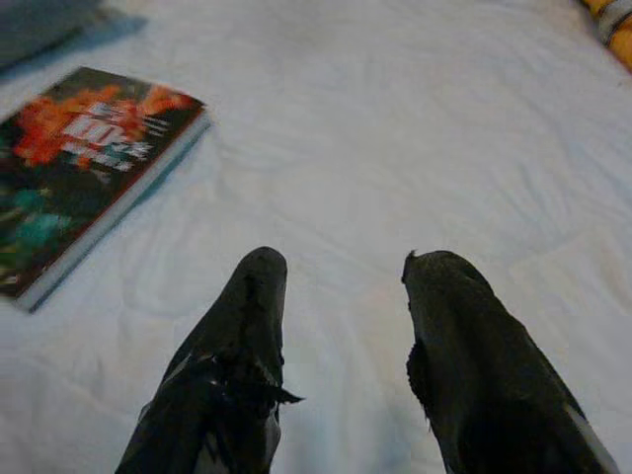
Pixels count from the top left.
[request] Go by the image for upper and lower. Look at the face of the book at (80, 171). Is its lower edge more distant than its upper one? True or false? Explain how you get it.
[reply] Normal (right, down, forward): (0.00, -0.56, -0.83)
Result: false
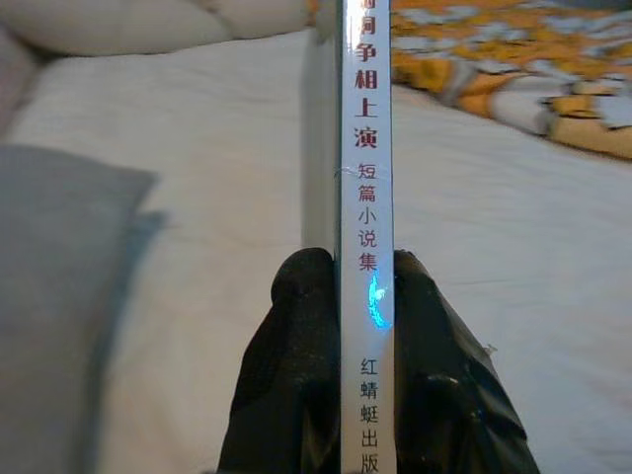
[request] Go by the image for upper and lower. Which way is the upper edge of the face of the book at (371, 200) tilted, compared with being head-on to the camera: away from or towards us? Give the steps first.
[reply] Normal (right, down, forward): (0.07, -0.22, -0.97)
Result: away from us
